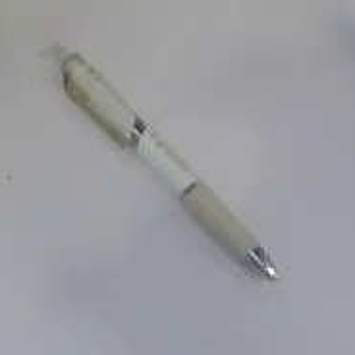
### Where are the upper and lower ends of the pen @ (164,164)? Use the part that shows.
(52,50) and (278,279)

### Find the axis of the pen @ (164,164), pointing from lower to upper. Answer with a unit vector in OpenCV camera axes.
x=-0.68, y=-0.70, z=0.21

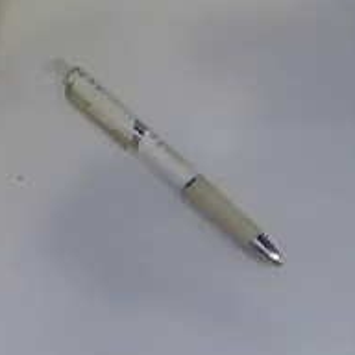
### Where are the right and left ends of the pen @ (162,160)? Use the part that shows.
(281,264) and (52,63)

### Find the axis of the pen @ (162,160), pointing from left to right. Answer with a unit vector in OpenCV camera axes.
x=0.71, y=0.68, z=-0.18

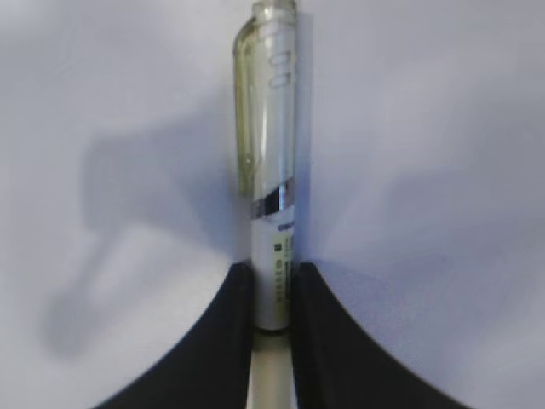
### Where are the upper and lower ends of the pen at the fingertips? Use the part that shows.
(261,0) and (274,333)

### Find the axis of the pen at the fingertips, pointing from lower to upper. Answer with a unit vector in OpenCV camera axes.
x=-0.04, y=-0.98, z=-0.20

